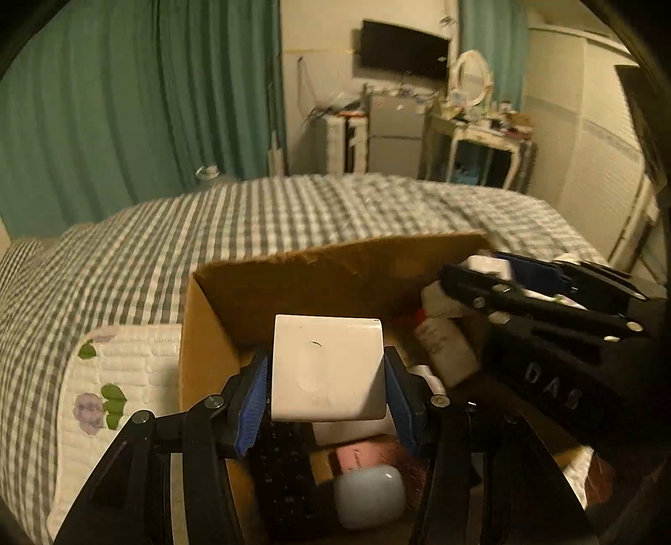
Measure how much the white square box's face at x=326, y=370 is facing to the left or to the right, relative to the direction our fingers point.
To the right by 9 deg
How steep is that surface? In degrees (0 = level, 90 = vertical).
18 deg
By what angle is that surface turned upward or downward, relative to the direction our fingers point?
Upward by 40 deg
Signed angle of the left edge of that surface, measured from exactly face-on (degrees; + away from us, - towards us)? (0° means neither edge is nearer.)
-8
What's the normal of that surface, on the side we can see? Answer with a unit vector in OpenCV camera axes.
x=0.17, y=-0.46, z=-0.87
